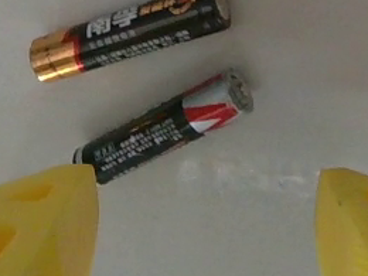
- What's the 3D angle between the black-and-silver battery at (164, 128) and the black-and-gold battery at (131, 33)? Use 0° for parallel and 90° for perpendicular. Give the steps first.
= Ends: right (246, 84); left (77, 173)
Axis, left to right (right, down, forward): x=0.80, y=-0.39, z=-0.46
Other ends: right (228, 2); left (30, 64)
Other axis, left to right: x=0.90, y=-0.21, z=-0.39
Result: 13 deg
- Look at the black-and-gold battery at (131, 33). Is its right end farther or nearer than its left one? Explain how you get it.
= Ends: right (228, 2); left (30, 64)
Axis, left to right (right, down, forward): x=0.90, y=-0.21, z=-0.39
Result: nearer
